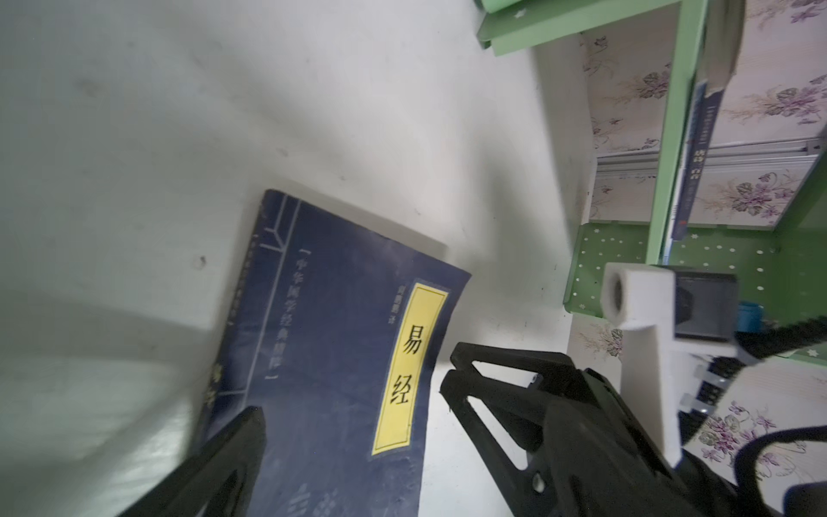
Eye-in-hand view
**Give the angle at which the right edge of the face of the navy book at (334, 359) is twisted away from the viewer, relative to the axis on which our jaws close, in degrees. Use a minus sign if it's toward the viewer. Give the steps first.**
Normal (right, down, forward): [0.74, 0.16, -0.65]
Line between the fingertips: [1.00, 0.00, 0.03]
Result: 46

